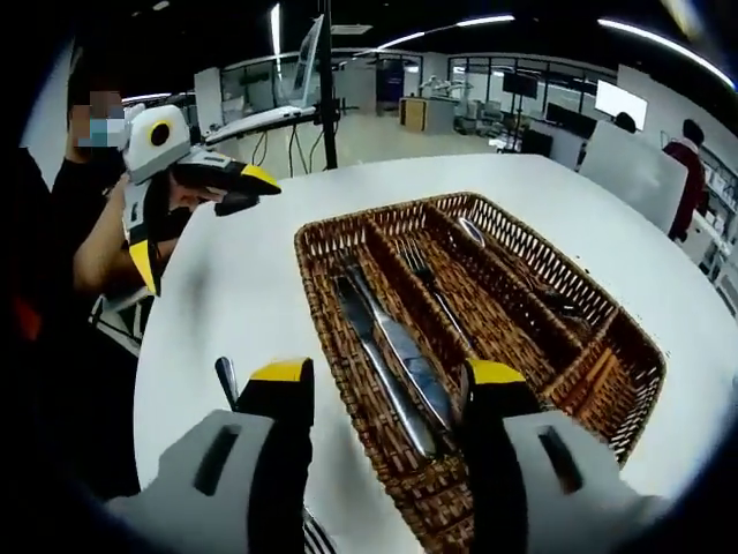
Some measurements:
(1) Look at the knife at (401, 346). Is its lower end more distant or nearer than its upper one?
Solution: nearer
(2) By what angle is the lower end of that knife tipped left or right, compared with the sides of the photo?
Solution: right by 34°
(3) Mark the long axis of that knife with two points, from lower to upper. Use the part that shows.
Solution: (457, 426) and (347, 262)
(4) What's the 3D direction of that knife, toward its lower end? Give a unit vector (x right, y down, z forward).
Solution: x=0.42, y=0.60, z=-0.68
